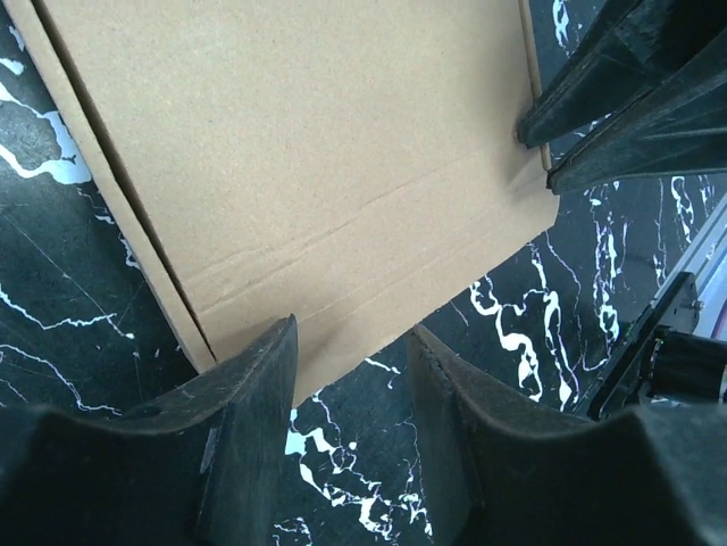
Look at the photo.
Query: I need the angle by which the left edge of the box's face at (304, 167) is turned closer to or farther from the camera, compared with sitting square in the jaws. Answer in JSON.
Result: {"direction": "closer", "degrees": 35}
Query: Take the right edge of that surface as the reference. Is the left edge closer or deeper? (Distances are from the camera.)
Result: Closer
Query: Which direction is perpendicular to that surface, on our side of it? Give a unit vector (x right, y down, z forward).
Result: [0.59, 0.11, -0.80]
